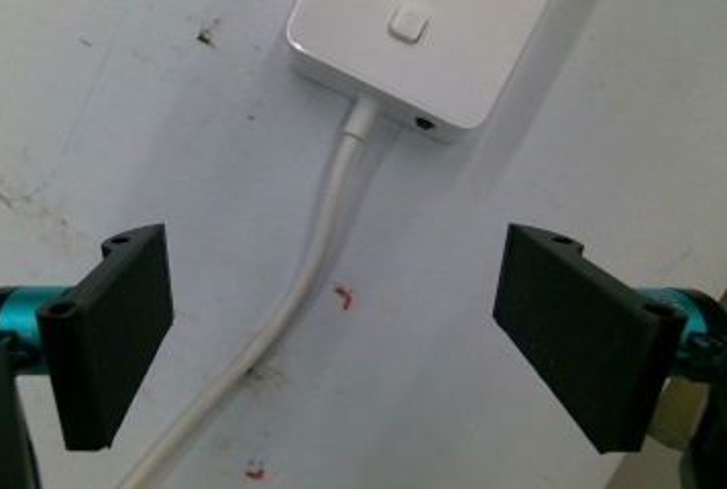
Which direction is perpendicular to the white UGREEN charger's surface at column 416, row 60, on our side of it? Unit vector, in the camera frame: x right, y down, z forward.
(0.08, 0.05, -1.00)
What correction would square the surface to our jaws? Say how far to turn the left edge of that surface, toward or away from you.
Turn it toward me by 4°
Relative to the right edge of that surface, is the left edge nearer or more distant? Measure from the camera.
Nearer
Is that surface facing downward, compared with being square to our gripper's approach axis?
No
